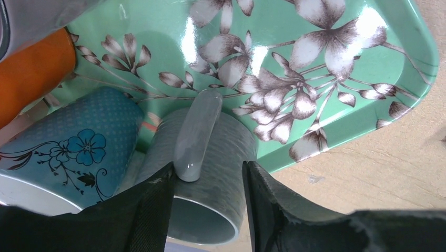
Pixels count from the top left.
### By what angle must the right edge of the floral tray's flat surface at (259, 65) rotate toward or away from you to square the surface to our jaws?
turn it 11 degrees away from me

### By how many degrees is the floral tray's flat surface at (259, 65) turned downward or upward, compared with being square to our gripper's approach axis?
3 degrees upward

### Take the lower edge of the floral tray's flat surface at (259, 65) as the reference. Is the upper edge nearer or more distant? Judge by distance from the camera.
nearer

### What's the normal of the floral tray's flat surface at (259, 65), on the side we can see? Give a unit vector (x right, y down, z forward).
(-0.20, 0.68, -0.70)

